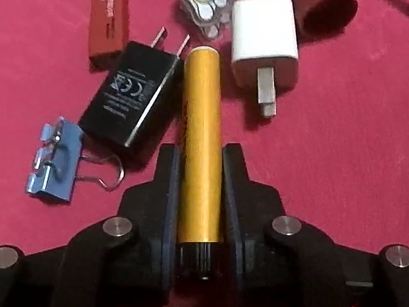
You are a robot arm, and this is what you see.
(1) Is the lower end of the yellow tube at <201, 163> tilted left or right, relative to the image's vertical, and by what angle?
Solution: Left by 1 degree
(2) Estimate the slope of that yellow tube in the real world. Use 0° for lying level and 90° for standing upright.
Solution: 4 degrees
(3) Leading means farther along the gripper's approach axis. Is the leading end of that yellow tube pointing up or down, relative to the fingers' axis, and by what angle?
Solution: Up by 38 degrees
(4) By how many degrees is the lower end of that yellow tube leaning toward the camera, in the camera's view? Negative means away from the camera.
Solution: 24
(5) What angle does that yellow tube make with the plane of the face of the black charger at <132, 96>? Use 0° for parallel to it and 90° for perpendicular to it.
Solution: 5 degrees
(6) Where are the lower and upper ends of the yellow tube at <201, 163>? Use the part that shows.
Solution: <198, 280> and <203, 46>
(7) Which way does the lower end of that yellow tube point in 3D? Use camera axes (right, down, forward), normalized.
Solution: [-0.01, 0.92, -0.40]
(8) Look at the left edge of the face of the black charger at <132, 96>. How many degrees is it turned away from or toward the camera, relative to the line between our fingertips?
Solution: Away by 8 degrees
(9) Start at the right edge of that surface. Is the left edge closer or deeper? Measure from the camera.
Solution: Deeper
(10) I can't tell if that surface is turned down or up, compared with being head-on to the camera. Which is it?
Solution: Up
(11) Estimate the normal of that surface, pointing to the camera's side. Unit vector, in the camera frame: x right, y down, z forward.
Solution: [-0.11, -0.32, -0.94]
